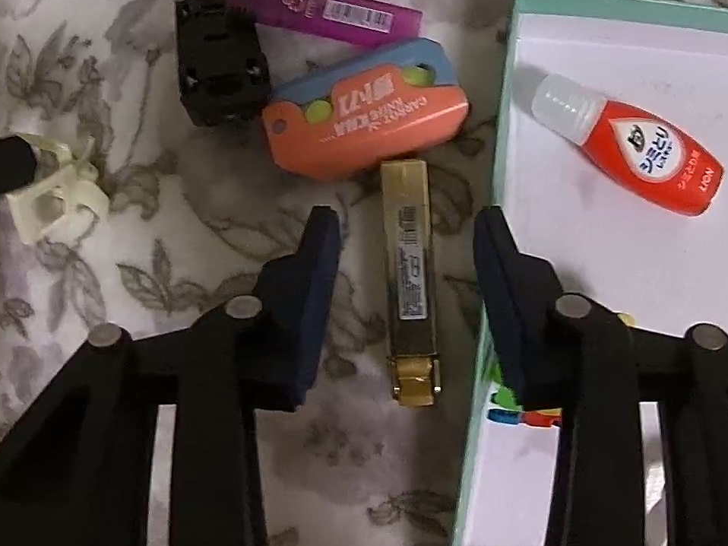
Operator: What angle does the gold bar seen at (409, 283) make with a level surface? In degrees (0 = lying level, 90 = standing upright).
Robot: 0 deg
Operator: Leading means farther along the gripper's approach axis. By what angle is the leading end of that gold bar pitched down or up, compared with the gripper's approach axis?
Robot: 53 deg up
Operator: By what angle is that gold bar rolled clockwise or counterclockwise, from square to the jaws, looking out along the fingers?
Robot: 3 deg counterclockwise
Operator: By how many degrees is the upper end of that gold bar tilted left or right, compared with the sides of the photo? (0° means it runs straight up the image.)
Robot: 3 deg left
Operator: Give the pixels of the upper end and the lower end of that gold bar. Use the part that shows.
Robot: (403, 160) and (415, 406)
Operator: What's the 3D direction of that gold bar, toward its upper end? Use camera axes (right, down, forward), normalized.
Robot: x=-0.03, y=-1.00, z=0.01
